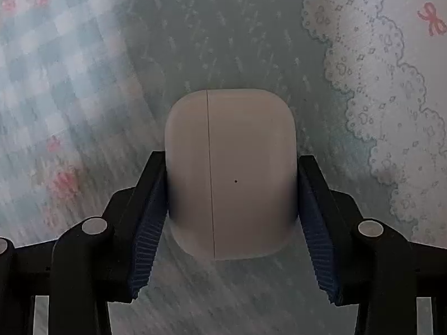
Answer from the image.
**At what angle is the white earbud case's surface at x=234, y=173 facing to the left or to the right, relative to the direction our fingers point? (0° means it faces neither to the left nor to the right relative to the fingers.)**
right by 6°

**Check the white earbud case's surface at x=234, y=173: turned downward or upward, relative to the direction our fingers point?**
up

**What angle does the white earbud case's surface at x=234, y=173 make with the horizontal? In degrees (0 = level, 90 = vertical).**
6°

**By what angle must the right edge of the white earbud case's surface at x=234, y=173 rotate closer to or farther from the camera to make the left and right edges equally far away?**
turn it closer to the camera by 6°

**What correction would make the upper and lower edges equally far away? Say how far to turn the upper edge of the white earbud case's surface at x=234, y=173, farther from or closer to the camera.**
turn it farther from the camera by 4°

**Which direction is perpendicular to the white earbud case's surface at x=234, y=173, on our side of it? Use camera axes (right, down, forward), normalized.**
[0.08, 0.05, -1.00]

